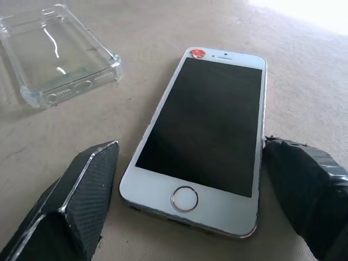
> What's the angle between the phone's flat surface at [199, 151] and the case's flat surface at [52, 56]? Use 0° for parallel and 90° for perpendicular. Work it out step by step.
Normal (right, down, forward): x=-0.01, y=-0.62, z=-0.79
Other normal: x=0.00, y=-0.61, z=-0.79
Result: 1°
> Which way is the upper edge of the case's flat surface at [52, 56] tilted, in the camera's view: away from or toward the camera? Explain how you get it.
Normal (right, down, forward): x=0.00, y=-0.61, z=-0.79
Result: away from the camera
